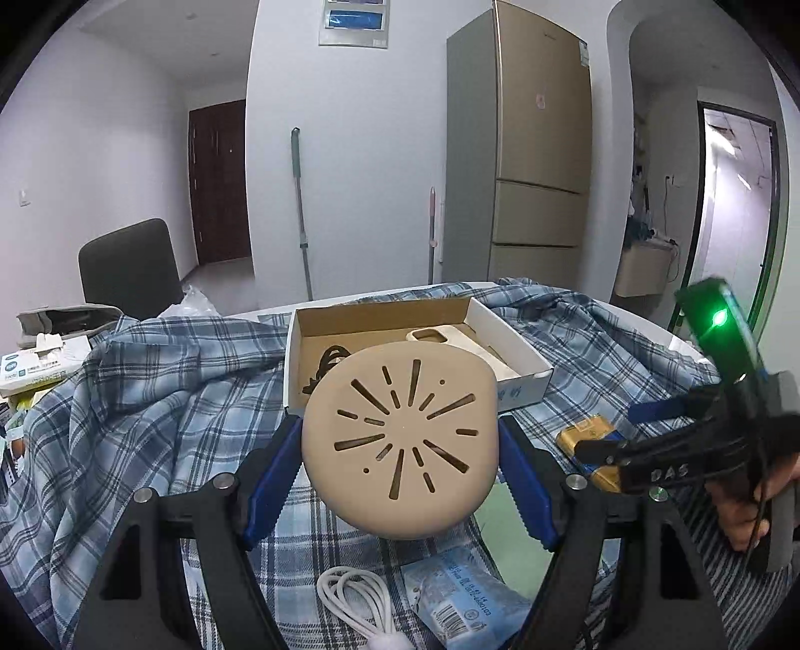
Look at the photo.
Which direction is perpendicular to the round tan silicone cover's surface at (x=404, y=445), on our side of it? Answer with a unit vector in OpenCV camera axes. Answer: [-0.01, -0.65, -0.76]
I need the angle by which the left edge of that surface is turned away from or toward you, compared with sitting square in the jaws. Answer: away by 1 degree
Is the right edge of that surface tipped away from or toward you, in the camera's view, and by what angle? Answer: 0 degrees
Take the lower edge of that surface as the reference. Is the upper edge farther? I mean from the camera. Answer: yes
